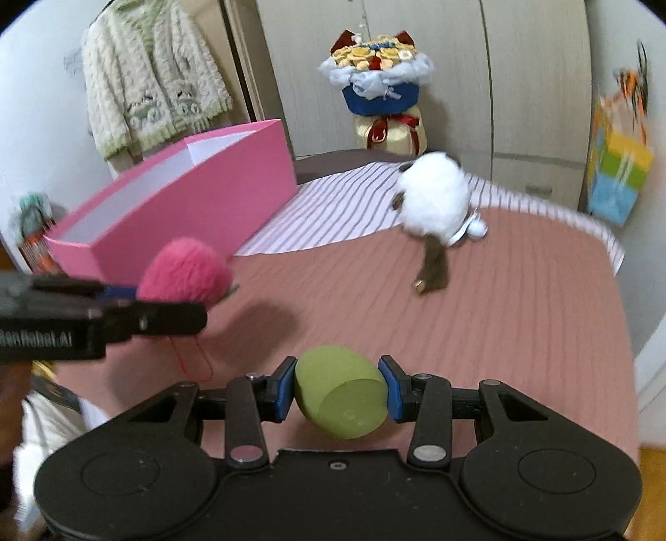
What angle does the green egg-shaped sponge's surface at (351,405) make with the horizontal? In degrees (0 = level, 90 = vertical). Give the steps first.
Normal (right, down, forward): x=0.28, y=0.14, z=-0.95
Up: x=-0.16, y=-0.77, z=-0.62
Result: 64°.
